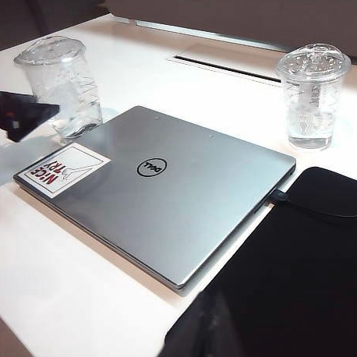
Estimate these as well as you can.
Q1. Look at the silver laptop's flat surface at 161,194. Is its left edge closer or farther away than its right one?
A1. farther away

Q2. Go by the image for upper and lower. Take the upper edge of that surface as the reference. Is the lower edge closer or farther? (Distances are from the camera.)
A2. closer

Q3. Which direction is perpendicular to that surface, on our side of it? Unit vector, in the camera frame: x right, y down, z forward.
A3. [-0.20, -0.76, -0.62]

